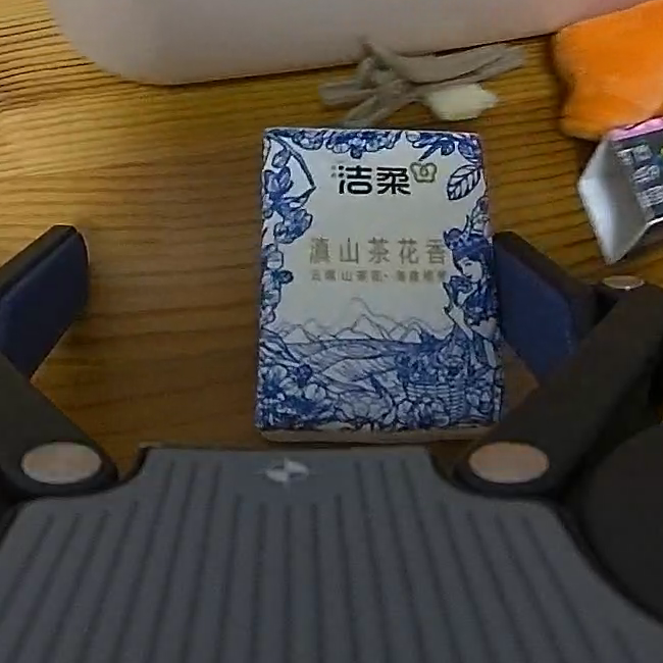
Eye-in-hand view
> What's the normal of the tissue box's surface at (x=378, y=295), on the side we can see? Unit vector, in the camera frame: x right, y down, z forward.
x=0.02, y=-0.23, z=-0.97
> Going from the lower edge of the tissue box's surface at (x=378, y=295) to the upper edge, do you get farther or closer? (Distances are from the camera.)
farther
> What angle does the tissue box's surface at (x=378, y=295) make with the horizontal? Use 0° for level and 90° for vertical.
5°
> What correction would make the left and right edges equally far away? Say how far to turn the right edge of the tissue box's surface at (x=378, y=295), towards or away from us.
turn it towards us by 5°
